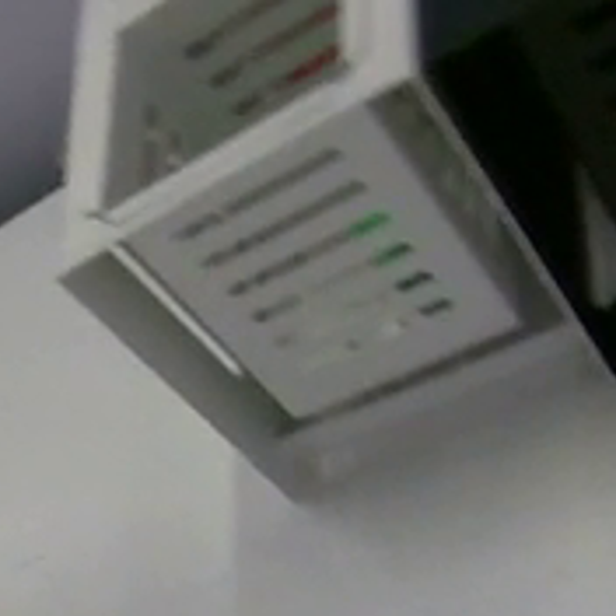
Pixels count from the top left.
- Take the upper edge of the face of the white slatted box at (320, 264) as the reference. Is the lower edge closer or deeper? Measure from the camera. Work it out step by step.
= Normal (right, down, forward): (0.08, 0.76, -0.65)
Result: Deeper.
